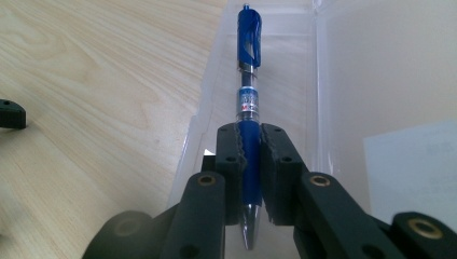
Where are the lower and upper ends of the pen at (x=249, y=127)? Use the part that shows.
(x=252, y=249) and (x=246, y=4)
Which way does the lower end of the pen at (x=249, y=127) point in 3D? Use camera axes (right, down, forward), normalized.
(-0.01, 0.93, -0.38)
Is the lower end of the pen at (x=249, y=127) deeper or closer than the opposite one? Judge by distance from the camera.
Closer
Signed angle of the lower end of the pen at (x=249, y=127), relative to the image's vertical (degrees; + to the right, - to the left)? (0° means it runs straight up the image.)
1
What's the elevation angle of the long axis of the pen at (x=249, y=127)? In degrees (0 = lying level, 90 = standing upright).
7 degrees
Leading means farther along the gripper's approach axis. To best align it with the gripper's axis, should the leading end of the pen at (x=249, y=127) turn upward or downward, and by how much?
Turn it 51 degrees down
